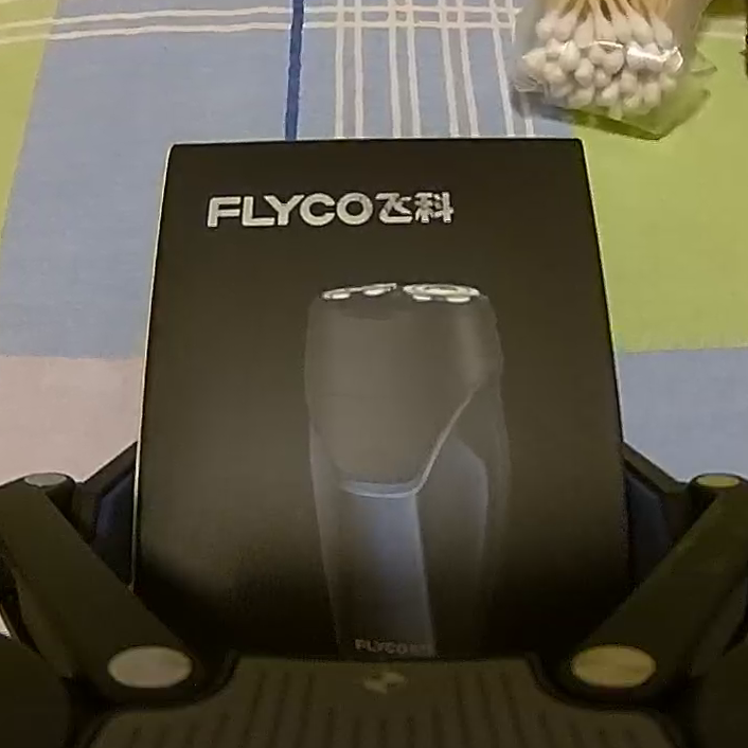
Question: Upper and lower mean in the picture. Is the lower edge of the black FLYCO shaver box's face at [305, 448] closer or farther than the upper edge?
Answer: closer

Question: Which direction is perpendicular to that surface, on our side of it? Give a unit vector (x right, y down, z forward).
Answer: (-0.01, -0.28, -0.96)

